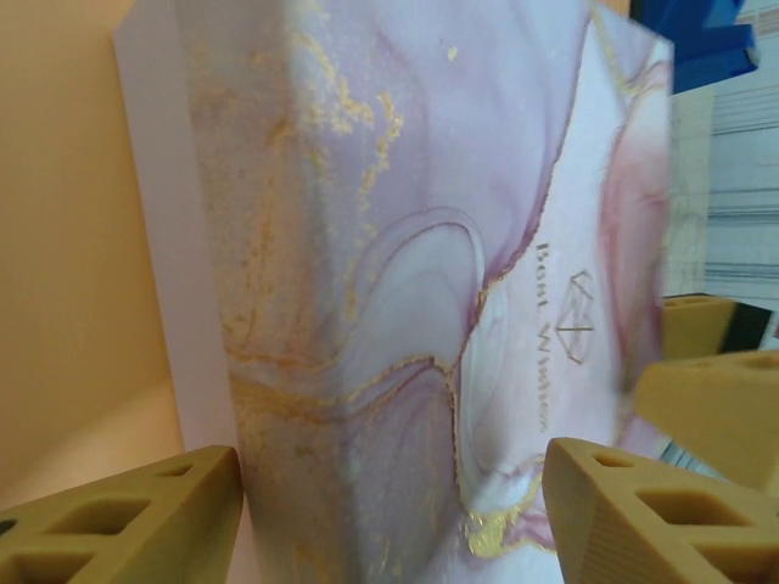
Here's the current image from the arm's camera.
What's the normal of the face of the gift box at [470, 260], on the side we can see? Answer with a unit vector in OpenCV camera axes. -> [0.71, 0.09, -0.70]
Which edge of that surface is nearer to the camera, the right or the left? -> the left edge
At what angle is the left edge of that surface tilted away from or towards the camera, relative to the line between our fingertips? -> 45 degrees towards the camera
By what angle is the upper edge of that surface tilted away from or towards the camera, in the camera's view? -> 5 degrees towards the camera
